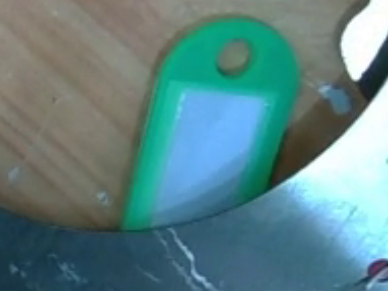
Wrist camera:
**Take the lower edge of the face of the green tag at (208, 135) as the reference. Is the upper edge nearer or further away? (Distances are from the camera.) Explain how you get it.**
Normal (right, down, forward): (0.15, 0.32, -0.93)
Result: nearer

